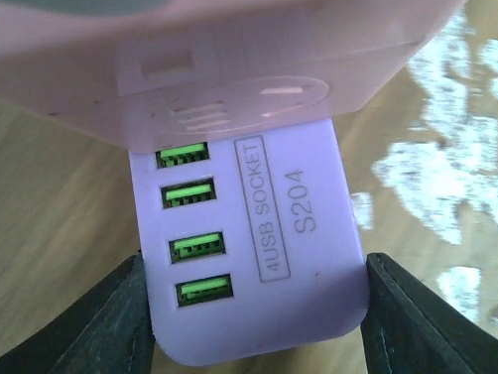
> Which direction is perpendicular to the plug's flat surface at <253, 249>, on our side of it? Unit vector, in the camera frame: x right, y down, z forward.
[-0.05, -0.03, -1.00]
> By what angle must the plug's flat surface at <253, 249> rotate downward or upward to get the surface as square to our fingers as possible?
turn it downward by 34 deg
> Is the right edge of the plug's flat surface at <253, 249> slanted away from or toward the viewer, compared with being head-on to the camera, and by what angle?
toward the viewer by 2 deg
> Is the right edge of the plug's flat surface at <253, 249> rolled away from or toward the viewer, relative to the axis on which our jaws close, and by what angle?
toward the viewer by 1 deg
